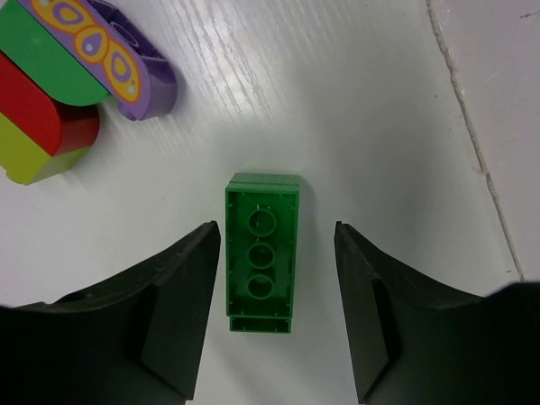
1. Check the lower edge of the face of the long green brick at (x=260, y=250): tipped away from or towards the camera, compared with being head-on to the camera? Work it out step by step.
Normal (right, down, forward): (-0.07, 0.32, -0.94)
Result: Away
